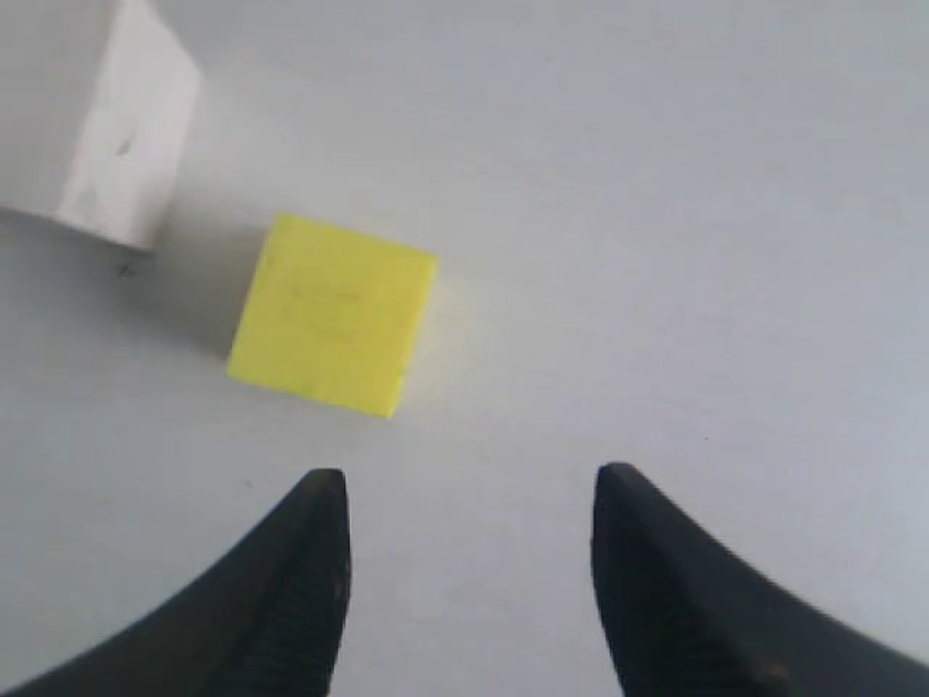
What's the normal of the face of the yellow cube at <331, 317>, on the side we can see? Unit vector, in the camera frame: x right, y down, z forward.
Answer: [0.02, -0.01, -1.00]
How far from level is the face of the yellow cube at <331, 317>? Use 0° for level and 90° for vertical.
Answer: 0°
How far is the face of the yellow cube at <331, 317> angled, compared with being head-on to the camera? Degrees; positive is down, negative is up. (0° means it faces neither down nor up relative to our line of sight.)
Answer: -3
